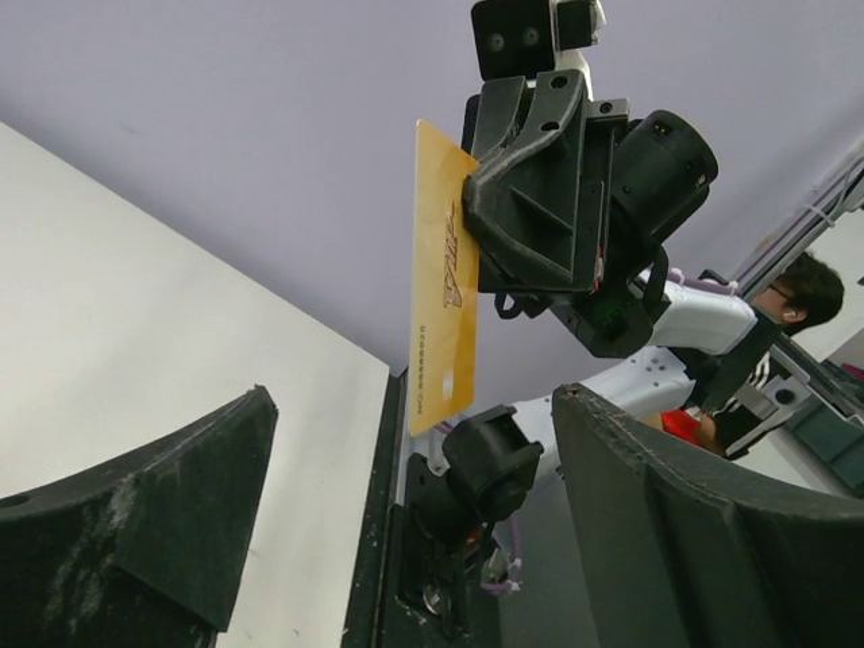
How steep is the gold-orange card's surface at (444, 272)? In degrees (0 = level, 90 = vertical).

50 deg

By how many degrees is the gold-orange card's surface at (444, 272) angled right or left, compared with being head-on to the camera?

right by 65 deg

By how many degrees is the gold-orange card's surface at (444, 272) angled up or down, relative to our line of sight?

0 deg

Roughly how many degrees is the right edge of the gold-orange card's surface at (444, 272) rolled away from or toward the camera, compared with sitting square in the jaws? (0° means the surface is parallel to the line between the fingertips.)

away from the camera by 65 deg

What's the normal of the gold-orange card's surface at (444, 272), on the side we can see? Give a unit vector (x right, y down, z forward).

[0.90, 0.04, -0.44]

